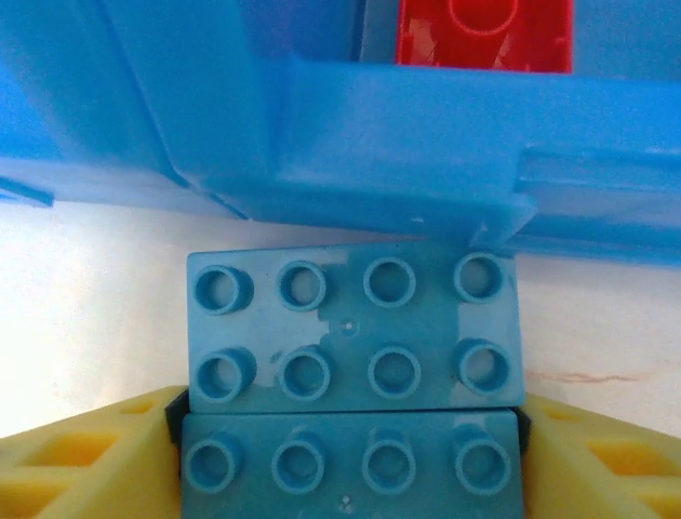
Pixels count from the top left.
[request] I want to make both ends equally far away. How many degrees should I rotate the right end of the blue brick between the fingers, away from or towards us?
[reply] Turn it away from us by 5°
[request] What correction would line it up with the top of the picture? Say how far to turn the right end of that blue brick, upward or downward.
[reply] Turn it down by 2°
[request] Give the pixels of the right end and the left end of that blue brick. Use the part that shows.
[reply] x=523, y=461 and x=177, y=470
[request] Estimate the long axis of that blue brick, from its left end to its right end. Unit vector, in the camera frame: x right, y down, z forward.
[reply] (0.99, -0.06, -0.08)
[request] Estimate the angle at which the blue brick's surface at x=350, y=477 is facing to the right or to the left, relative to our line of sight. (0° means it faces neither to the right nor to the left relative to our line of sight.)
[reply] Left by 4°
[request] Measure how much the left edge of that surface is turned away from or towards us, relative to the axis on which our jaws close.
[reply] Away by 4°
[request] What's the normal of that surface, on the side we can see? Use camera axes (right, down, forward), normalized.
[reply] (-0.09, -0.08, -0.99)
